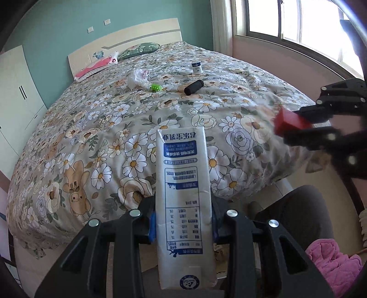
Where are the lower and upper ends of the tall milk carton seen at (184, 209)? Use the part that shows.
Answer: (185, 289) and (183, 126)
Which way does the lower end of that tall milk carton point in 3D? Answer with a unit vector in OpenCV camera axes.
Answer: (0.00, 0.88, -0.47)
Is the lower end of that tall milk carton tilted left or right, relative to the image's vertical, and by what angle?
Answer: 0 deg
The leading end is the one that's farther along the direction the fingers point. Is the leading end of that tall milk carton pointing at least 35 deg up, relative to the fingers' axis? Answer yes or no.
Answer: yes
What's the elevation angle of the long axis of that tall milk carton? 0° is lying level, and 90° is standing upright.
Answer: 13 deg
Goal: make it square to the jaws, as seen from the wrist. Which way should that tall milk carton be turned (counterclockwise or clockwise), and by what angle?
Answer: turn it clockwise by 1 deg
